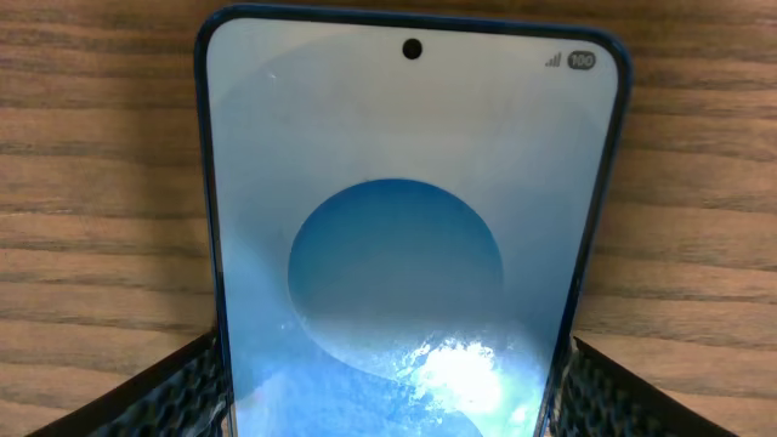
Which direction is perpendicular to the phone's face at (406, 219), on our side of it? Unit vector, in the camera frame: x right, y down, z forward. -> x=-0.03, y=0.33, z=-0.94
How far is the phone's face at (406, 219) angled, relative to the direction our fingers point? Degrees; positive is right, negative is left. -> -1
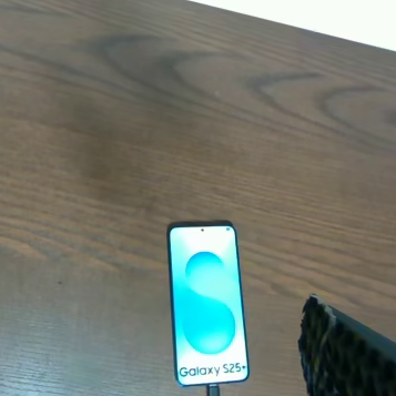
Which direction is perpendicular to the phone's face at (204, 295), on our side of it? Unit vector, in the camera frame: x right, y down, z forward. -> x=0.25, y=-0.22, z=-0.94
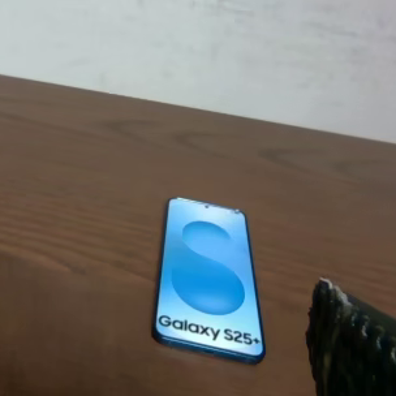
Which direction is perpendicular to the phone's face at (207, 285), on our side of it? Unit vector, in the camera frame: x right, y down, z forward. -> x=0.24, y=-0.79, z=-0.57
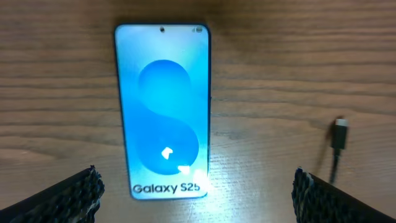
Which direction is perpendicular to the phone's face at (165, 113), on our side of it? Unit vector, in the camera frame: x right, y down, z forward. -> x=0.08, y=0.26, z=-0.96
